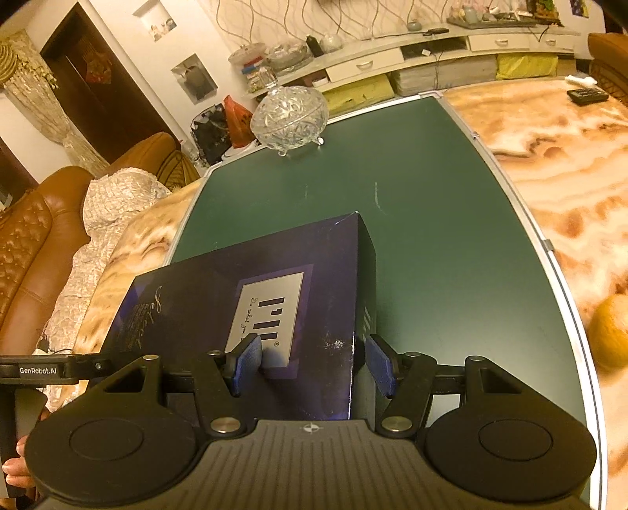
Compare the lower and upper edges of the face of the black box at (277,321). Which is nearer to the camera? the lower edge
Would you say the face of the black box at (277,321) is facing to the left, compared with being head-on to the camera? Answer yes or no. yes
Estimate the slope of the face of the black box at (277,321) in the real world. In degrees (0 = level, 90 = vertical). 3 deg
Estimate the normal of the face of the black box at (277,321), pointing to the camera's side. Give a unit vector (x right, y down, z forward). (-0.37, -0.63, -0.68)
